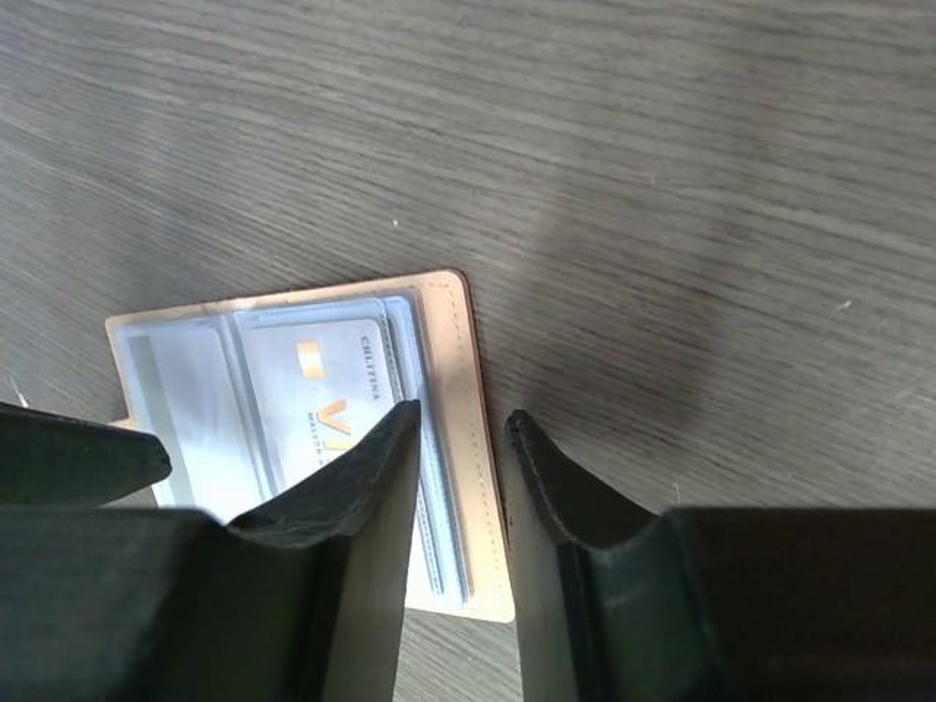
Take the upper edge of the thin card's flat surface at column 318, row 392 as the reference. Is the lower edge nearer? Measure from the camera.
No.

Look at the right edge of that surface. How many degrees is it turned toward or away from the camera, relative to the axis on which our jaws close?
Toward the camera by 26°.

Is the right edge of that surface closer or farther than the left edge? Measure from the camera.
Closer.

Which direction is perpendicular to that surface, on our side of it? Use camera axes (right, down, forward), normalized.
x=-0.44, y=0.28, z=-0.85

